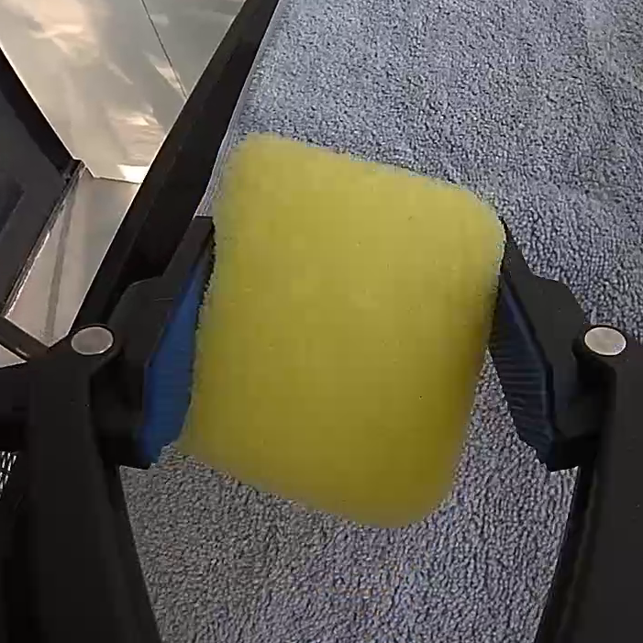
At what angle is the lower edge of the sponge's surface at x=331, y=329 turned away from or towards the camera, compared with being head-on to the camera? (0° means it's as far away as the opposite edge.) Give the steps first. Normal (right, down, forward): [-0.05, -0.13, -0.99]
Result: Towards by 7 deg.
